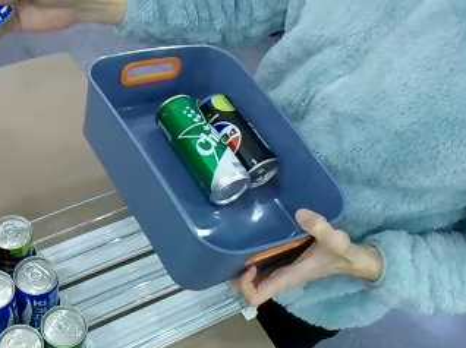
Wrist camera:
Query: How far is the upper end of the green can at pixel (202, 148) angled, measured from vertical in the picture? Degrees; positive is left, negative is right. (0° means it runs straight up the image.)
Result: 37
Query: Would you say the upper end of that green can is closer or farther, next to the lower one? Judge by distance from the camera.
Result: farther
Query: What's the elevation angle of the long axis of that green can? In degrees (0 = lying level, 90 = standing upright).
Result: 3°
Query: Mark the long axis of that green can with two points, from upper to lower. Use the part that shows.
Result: (165, 100) and (238, 197)
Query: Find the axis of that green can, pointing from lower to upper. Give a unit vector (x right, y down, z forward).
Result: [-0.53, -0.74, 0.40]
